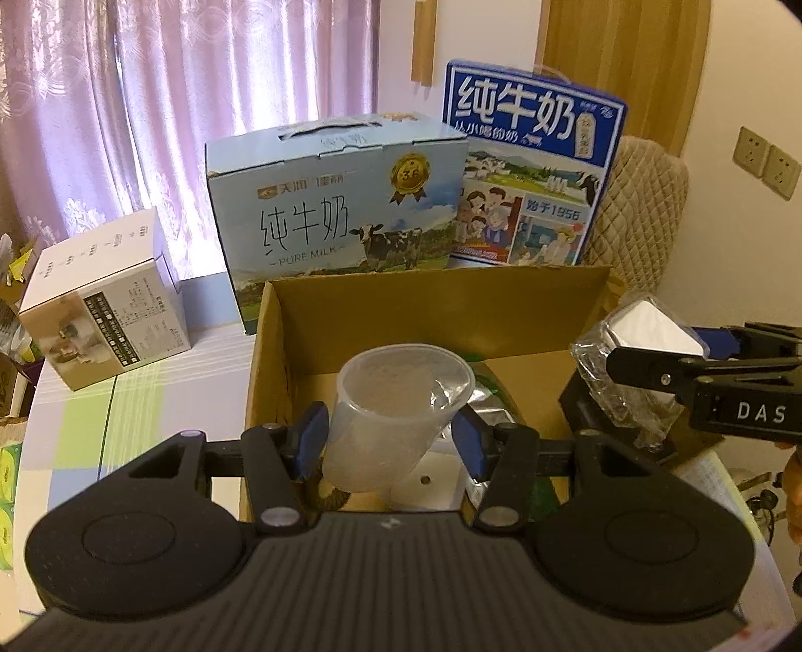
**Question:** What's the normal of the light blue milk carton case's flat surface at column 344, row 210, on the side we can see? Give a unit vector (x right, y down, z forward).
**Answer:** x=0.45, y=0.66, z=-0.60

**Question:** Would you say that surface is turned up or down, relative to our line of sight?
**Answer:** Down.

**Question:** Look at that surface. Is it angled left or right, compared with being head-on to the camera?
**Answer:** Right.

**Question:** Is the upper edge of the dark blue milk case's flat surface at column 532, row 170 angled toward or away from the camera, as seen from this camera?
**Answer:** Toward the camera.

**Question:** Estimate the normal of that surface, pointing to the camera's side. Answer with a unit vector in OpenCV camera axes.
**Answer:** x=-0.22, y=0.68, z=-0.70

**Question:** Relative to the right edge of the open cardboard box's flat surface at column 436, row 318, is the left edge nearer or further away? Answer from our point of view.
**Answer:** Nearer.

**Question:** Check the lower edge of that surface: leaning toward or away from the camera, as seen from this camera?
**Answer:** Away from the camera.

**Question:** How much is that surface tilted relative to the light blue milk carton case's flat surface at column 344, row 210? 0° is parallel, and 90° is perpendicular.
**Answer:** 18 degrees.

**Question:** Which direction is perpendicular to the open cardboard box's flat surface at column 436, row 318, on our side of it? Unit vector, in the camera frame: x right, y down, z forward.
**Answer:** x=0.16, y=0.71, z=-0.69

